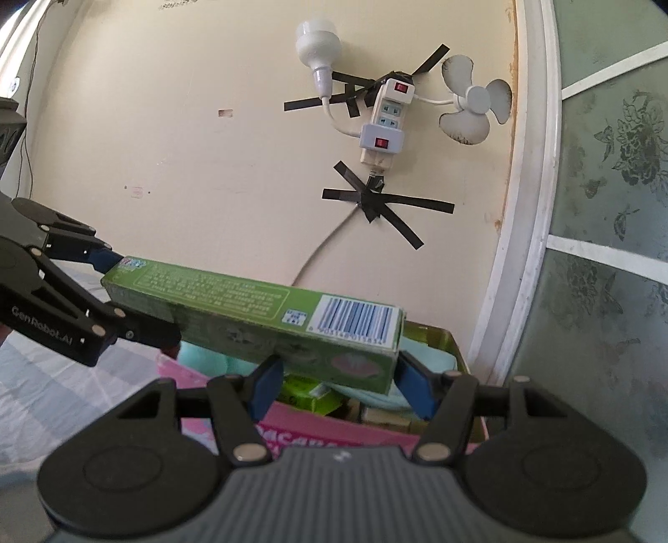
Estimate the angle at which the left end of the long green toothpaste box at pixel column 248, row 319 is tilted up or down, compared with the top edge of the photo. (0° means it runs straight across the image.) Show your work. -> Ends: left column 104, row 271; right column 397, row 357
Result: 16 degrees up
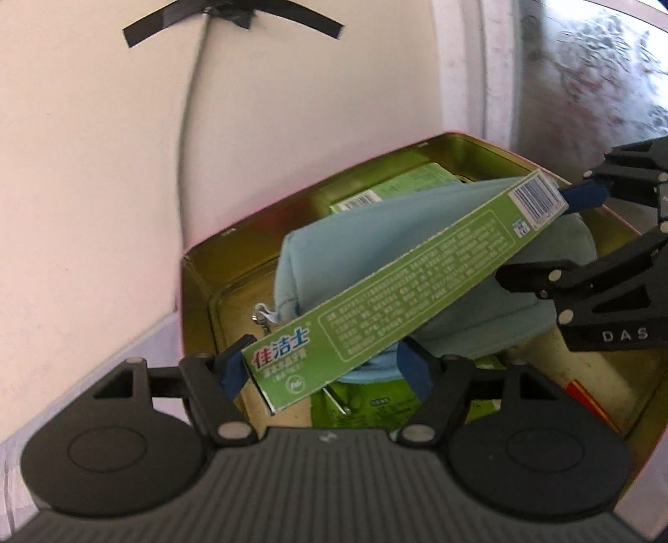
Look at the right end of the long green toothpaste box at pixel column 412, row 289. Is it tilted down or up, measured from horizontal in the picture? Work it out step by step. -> Ends: right column 560, row 184; left column 255, row 384
Result: up
